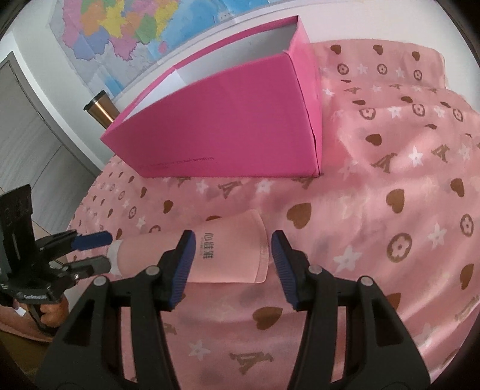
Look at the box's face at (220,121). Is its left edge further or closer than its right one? further
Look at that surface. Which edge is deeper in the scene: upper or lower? lower
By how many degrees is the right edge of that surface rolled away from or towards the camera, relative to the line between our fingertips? towards by 19 degrees
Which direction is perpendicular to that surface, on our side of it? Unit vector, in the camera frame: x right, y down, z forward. [-0.31, 0.85, -0.42]
